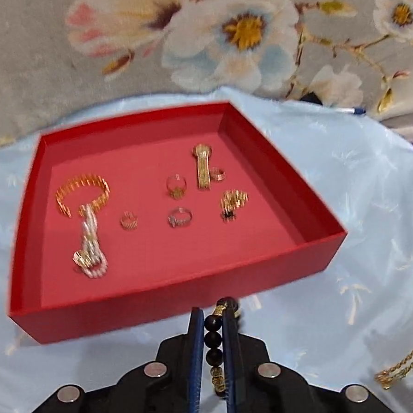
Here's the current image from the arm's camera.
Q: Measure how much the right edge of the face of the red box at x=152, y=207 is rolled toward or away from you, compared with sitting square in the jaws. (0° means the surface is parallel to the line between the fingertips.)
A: 3 degrees away
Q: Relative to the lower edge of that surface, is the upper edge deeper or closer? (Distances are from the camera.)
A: Deeper
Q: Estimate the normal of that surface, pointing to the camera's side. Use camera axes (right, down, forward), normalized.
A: [0.05, -0.72, -0.69]
